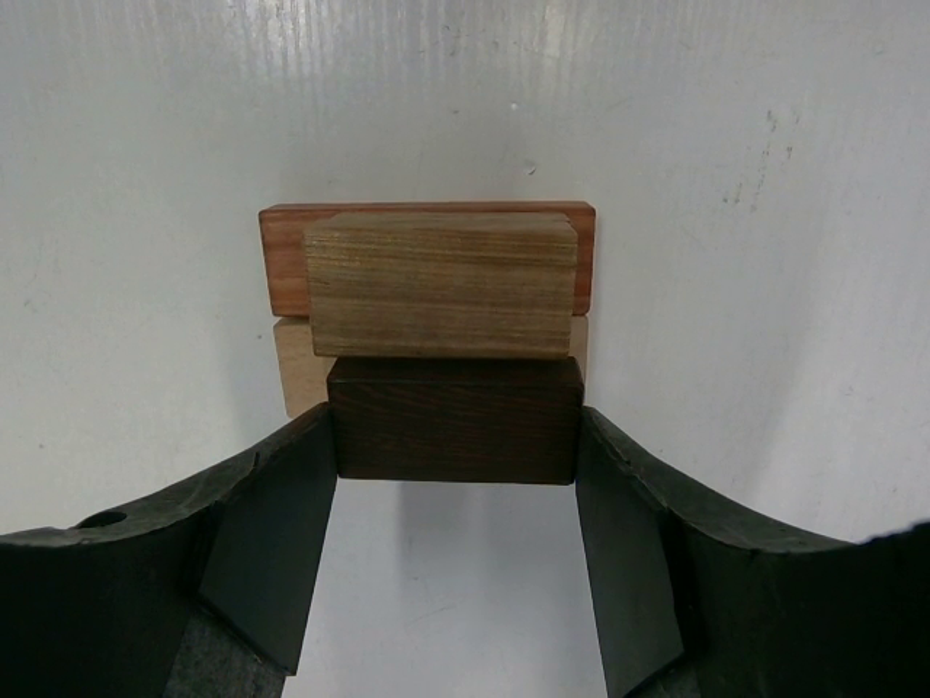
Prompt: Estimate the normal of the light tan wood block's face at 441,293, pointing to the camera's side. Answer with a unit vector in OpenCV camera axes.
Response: [-0.02, 0.35, -0.94]

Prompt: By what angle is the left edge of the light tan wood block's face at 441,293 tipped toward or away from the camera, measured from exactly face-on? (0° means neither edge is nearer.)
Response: Away by 4°

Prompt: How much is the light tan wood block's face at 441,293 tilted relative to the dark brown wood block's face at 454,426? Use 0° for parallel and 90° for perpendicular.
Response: 4°

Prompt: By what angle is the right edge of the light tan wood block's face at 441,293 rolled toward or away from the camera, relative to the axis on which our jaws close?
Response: Away by 1°

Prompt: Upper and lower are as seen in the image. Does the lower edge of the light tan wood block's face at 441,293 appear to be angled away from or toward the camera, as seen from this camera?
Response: Away

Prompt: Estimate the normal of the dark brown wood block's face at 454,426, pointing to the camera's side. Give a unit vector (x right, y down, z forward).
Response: [-0.08, 0.38, -0.92]

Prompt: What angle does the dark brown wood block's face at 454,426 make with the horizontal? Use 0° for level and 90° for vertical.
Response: 3°

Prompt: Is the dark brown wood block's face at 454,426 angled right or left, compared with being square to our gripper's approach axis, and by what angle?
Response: Left by 3°

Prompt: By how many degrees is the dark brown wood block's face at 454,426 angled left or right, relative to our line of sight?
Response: Left by 6°

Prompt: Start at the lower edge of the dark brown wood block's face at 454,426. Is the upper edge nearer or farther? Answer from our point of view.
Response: Nearer

